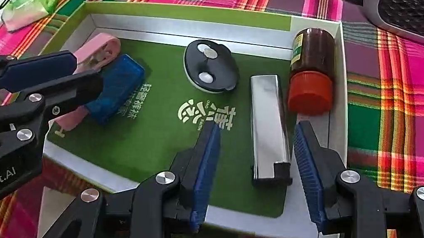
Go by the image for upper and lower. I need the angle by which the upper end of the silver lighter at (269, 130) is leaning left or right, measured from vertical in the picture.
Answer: 4 degrees left
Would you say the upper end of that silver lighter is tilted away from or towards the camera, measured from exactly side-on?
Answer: Away from the camera
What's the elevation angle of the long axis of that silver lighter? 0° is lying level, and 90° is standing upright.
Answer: 0 degrees
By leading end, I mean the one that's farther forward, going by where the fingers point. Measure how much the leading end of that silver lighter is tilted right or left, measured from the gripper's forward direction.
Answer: 2 degrees left
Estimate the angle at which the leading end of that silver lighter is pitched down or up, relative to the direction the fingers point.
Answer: 34 degrees up
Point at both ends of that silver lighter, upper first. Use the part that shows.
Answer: (265, 74) and (272, 186)
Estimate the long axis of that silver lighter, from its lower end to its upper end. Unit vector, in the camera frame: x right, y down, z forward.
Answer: x=0.06, y=-0.87, z=0.48
